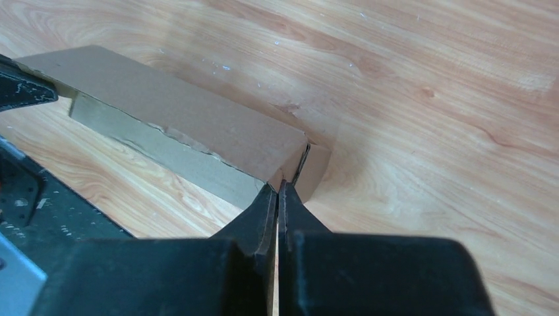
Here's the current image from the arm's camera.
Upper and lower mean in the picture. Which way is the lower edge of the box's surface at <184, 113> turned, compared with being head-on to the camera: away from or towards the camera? towards the camera
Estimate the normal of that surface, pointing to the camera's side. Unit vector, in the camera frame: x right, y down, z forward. (0.16, -0.78, -0.61)
